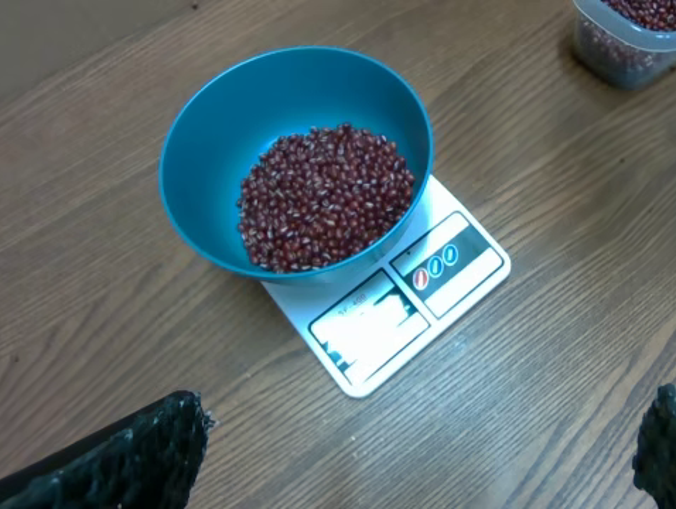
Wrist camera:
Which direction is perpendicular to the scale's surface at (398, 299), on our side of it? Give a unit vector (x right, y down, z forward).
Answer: (-0.13, -0.31, -0.94)
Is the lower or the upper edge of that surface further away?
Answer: Upper.
